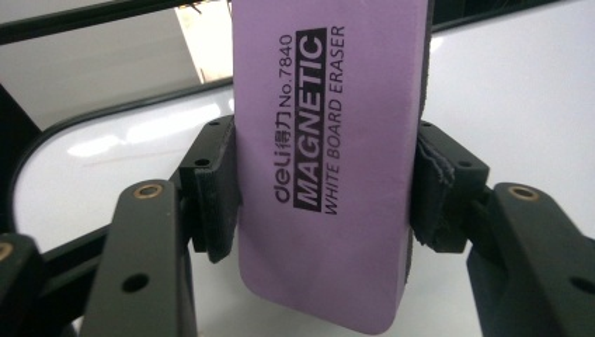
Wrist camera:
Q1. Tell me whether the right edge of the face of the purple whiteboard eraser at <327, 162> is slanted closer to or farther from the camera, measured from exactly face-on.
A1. closer

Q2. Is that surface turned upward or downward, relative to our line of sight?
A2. down

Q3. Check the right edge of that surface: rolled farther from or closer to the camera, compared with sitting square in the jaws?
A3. closer

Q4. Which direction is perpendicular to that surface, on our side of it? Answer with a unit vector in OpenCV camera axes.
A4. x=-0.39, y=0.22, z=-0.89

